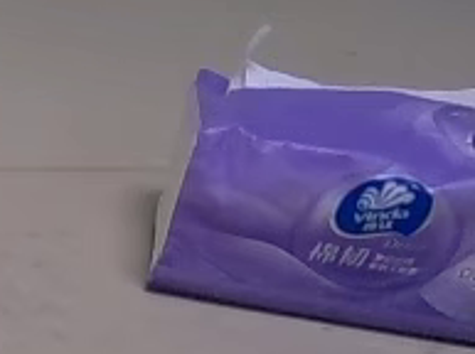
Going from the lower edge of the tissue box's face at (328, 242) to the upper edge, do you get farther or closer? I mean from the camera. Closer
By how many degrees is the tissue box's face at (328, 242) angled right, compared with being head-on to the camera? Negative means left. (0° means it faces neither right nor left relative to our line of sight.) 7
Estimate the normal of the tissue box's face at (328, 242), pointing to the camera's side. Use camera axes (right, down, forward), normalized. [0.05, 0.31, -0.95]
